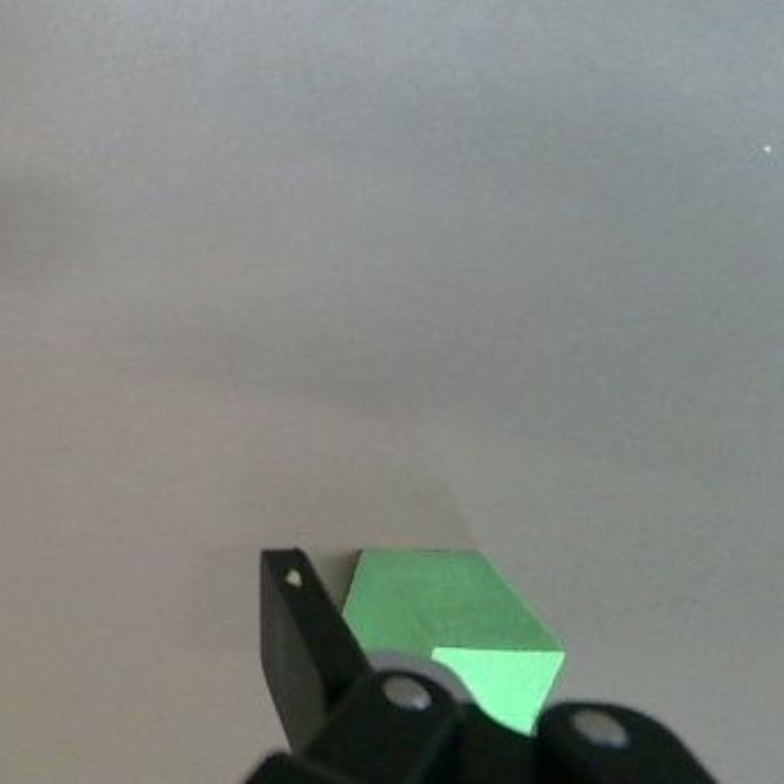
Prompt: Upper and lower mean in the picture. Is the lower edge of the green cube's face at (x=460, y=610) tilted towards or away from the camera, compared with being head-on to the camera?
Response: Towards.

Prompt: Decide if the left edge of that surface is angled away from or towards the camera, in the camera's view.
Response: Towards.

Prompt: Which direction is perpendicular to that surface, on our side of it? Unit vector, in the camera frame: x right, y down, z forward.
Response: [0.27, -0.87, -0.41]

